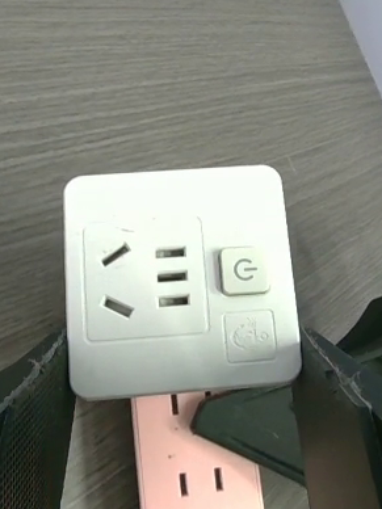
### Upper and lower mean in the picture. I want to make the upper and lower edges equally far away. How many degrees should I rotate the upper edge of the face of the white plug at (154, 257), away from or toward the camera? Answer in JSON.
{"turn": "toward", "degrees": 16}

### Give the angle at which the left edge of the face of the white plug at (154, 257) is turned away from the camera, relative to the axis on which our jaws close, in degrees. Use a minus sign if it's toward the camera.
-3

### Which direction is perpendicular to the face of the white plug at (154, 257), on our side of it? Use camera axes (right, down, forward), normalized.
x=0.04, y=-0.28, z=-0.96

